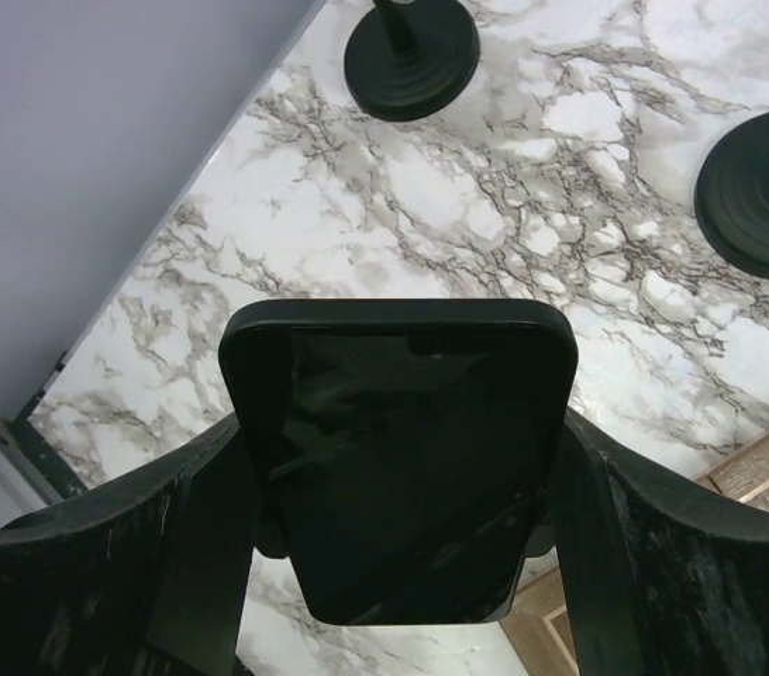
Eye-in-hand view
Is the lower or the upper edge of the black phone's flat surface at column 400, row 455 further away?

The lower edge

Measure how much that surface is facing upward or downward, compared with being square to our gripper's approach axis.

Upward by 9°

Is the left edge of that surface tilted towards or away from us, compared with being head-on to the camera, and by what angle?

Away from us by 2°

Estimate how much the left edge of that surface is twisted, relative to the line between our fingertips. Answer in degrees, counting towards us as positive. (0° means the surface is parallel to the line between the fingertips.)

1

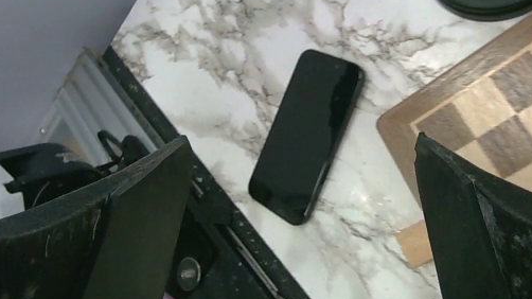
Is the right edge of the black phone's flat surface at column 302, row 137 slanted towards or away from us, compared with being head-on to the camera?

Towards us

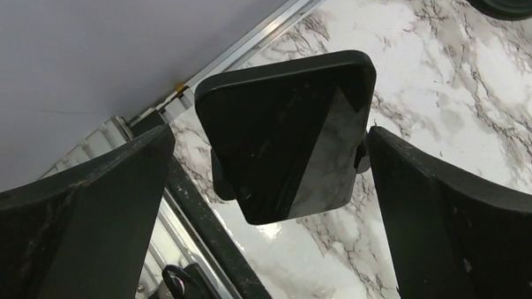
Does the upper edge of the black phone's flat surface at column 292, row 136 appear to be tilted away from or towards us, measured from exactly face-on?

Towards us

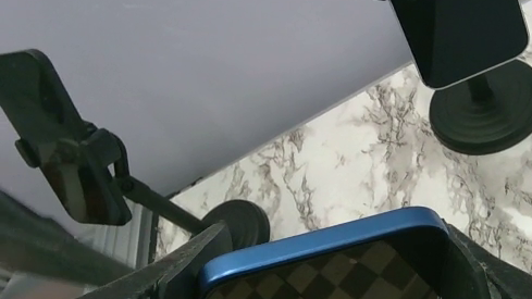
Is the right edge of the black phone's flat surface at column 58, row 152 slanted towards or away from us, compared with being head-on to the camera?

Towards us

